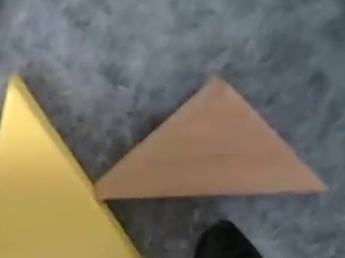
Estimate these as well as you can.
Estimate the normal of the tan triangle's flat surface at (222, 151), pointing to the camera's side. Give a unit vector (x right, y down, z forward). x=0.28, y=0.32, z=-0.90
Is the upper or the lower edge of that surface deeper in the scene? lower
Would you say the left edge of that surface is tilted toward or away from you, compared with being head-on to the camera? toward
